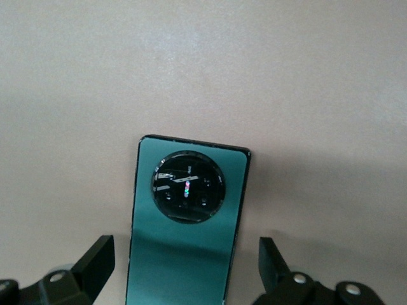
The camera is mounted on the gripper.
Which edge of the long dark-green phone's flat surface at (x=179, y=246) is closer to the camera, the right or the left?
the right edge
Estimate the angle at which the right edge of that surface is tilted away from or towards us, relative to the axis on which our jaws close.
towards us by 6 degrees
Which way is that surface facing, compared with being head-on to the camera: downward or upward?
downward
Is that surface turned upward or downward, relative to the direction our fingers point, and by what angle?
downward by 4 degrees
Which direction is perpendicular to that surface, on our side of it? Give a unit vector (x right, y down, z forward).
(-0.11, 0.18, -0.98)
